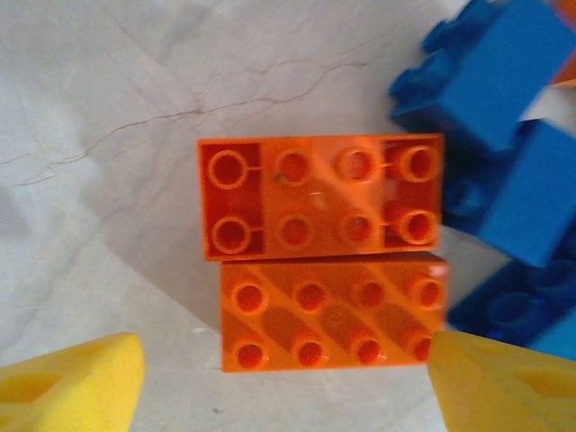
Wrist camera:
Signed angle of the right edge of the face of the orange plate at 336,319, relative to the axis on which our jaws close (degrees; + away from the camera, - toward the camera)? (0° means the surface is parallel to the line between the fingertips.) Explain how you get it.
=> Normal (right, down, forward): x=0.06, y=0.16, z=-0.99
Line between the fingertips: x=1.00, y=-0.01, z=0.01
Result: 3
